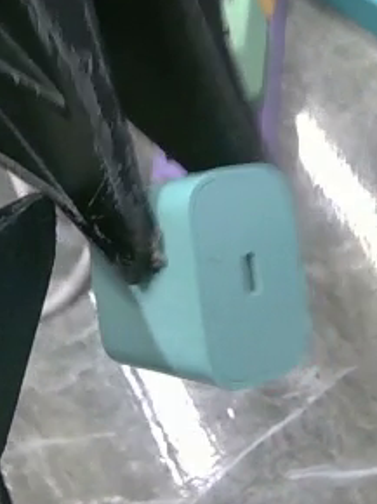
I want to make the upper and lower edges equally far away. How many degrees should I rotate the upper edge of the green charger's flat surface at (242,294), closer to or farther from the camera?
turn it farther from the camera by 6 degrees
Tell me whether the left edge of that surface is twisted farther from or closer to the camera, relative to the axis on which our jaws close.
closer to the camera
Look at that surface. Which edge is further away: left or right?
the right edge
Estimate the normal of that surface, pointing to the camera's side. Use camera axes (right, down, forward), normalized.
[0.52, 0.04, -0.86]
